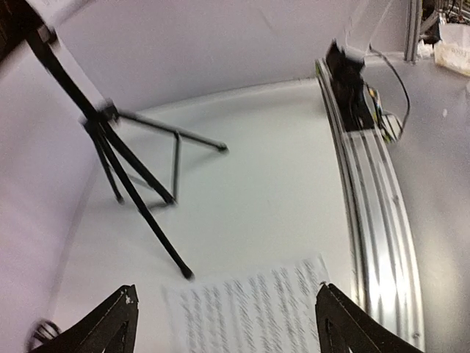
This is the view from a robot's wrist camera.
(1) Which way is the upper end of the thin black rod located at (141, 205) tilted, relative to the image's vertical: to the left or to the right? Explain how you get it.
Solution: Ends: upper (96, 130); lower (191, 277)
Result: left
